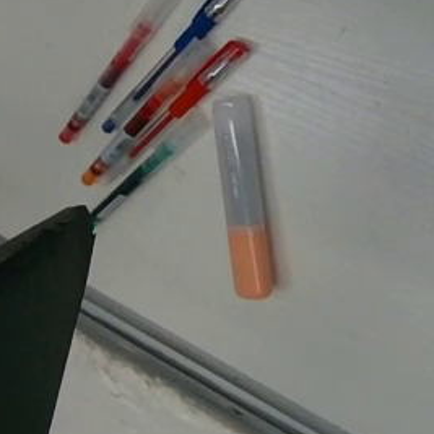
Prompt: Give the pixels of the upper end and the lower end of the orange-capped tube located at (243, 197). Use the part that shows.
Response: (230, 97) and (256, 299)

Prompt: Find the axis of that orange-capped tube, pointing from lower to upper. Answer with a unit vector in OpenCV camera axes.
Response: x=-0.13, y=-0.99, z=-0.11

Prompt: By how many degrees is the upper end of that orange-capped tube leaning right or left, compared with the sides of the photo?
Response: Left by 7 degrees.

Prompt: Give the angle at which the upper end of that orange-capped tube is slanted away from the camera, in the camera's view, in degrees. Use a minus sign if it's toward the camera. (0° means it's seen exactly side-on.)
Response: -5

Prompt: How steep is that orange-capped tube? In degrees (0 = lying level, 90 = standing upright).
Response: 9 degrees.

